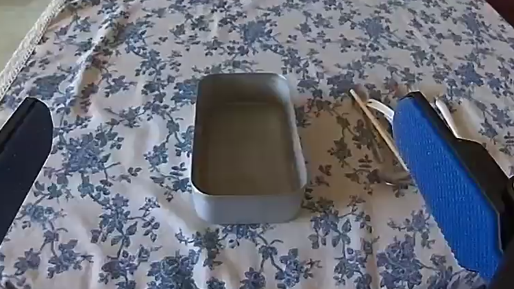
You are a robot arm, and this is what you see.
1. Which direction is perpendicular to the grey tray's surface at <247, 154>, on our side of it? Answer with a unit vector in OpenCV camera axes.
[0.03, -0.68, -0.74]
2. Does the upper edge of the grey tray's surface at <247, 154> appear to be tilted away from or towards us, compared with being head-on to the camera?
away
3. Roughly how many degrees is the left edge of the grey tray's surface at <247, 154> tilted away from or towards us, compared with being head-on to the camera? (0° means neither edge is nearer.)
towards by 2 degrees
